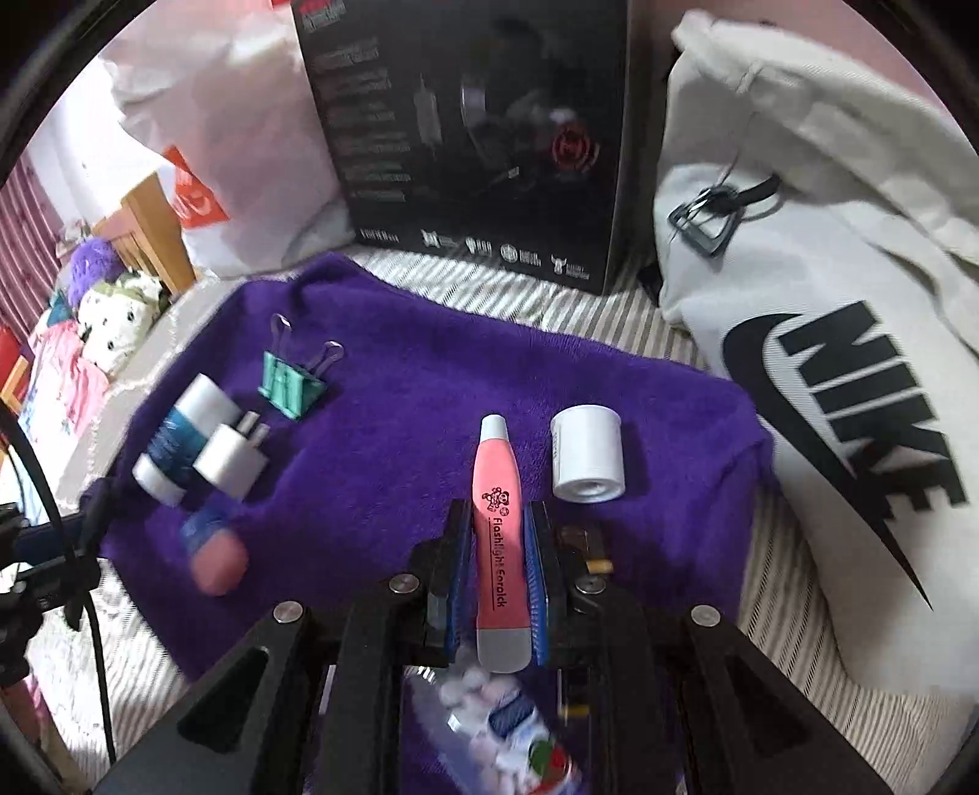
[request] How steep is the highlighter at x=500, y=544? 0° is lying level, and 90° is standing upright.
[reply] 1 degree
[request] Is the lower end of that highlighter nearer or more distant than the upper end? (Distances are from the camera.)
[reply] Nearer
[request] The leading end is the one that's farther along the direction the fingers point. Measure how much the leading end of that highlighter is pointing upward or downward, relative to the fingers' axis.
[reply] 42 degrees upward
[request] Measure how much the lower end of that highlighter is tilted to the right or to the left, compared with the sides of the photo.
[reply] 3 degrees to the right
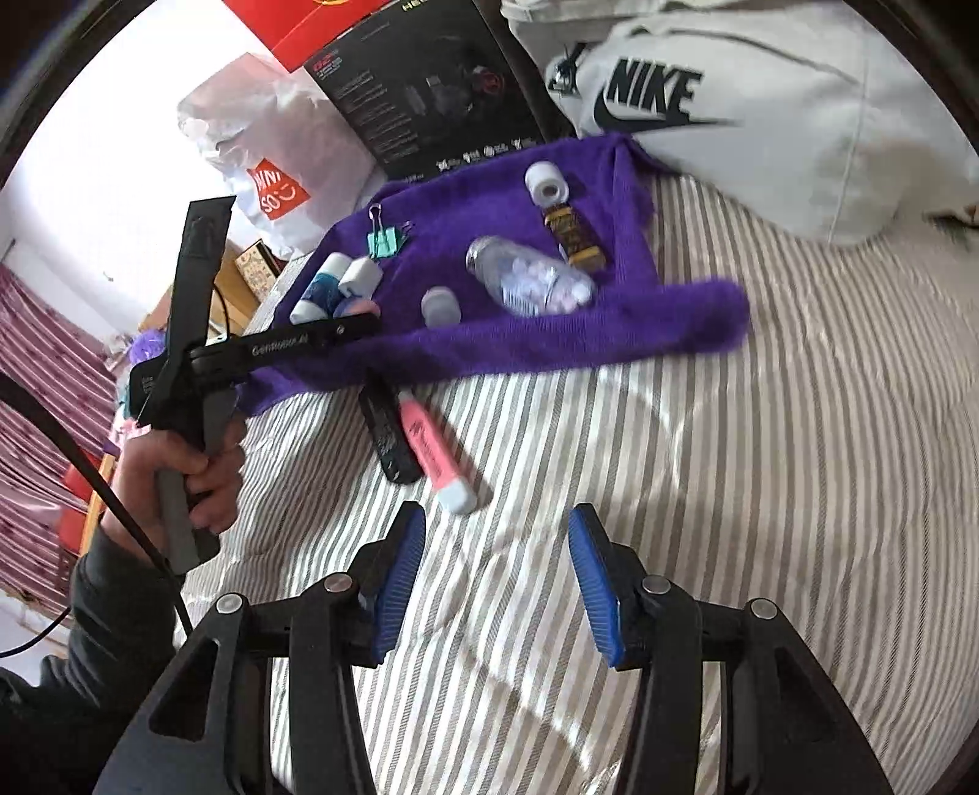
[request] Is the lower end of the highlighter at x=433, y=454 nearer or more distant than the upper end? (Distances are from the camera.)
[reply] Nearer
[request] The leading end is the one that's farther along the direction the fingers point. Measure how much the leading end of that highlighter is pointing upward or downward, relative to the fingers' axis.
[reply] 30 degrees upward
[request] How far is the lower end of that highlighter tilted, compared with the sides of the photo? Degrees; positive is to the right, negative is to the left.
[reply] 27
